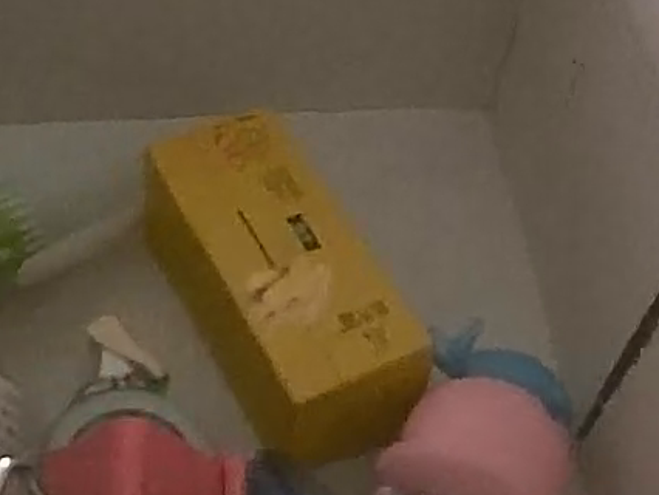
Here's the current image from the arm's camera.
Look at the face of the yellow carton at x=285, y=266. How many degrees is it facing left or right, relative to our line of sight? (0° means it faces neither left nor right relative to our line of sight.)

5° right.

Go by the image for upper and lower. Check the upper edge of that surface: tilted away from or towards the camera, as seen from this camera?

Away from the camera.

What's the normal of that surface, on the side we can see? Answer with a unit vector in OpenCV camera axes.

(0.10, -0.60, -0.80)

